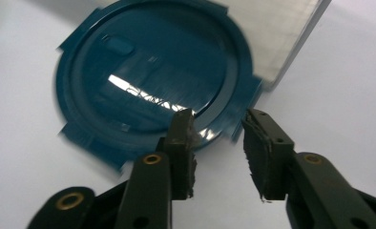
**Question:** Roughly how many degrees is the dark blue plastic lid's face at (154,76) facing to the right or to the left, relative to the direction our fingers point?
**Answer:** Right by 1°

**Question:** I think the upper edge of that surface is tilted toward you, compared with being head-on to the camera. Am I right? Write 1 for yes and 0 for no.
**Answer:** 0

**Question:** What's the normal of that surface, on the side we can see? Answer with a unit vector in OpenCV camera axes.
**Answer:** [-0.04, -0.34, -0.94]

